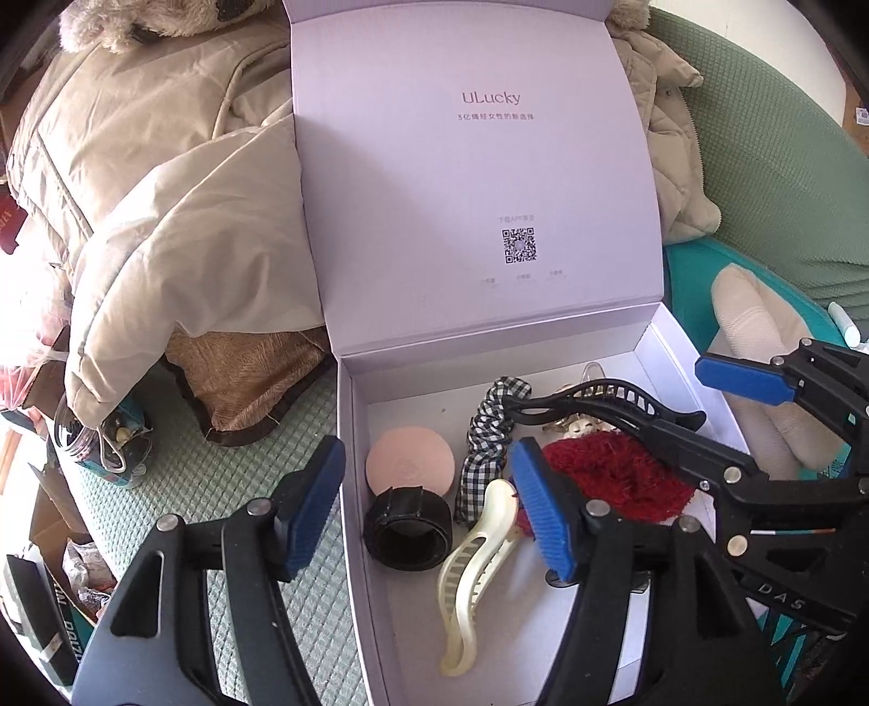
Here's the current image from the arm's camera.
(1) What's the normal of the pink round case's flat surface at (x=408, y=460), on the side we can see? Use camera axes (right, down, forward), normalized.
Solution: [-0.04, -0.58, -0.81]
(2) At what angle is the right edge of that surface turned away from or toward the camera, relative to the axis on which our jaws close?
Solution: toward by 4°
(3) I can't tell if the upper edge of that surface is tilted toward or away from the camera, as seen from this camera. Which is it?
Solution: away
